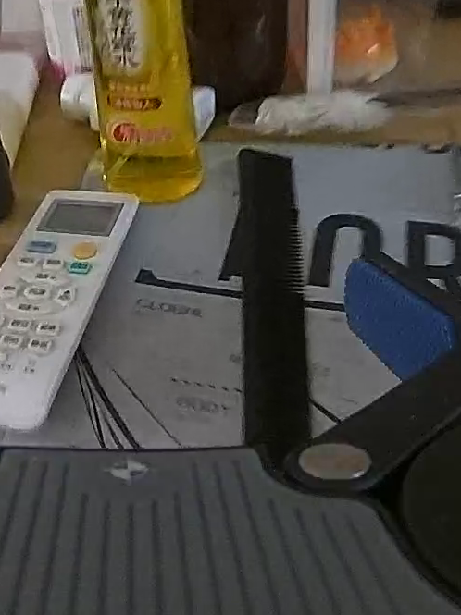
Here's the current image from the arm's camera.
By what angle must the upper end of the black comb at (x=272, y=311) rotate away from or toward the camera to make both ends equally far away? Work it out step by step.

Ends: upper (x=262, y=148); lower (x=277, y=472)
Axis, lower to upper (right, down, forward): x=0.00, y=-0.78, z=0.63
Result: turn it 41 degrees toward the camera

